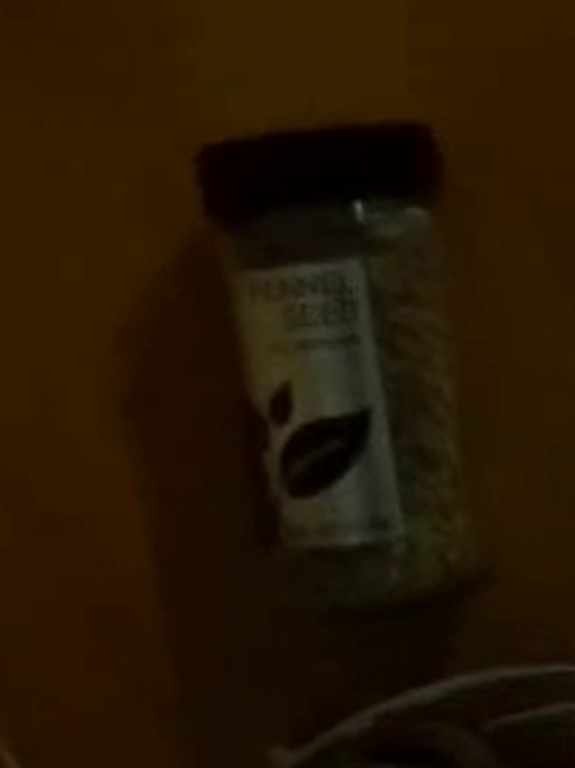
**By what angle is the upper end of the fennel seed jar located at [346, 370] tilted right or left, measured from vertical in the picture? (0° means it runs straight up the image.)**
Left by 9 degrees.

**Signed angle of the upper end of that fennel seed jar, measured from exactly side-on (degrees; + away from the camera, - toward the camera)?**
1

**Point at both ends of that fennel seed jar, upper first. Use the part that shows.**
[307, 128] and [384, 604]

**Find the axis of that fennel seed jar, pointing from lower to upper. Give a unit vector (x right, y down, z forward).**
(-0.15, -0.99, 0.01)

